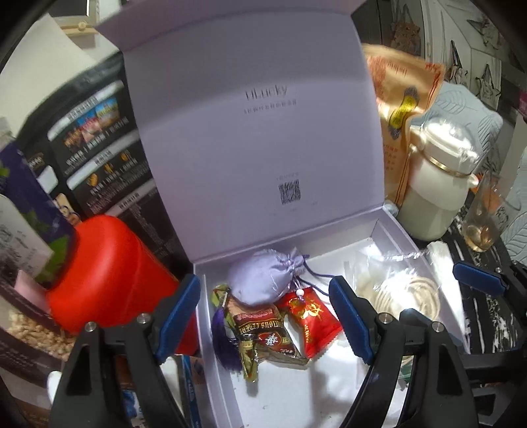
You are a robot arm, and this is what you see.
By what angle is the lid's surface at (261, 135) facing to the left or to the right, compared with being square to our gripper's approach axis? 9° to the right
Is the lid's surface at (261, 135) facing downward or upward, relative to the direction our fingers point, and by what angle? 9° downward
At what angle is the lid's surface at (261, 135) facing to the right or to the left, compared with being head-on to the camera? 9° to the right
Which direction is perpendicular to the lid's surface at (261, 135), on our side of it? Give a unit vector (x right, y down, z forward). x=0.17, y=0.36, z=-0.92
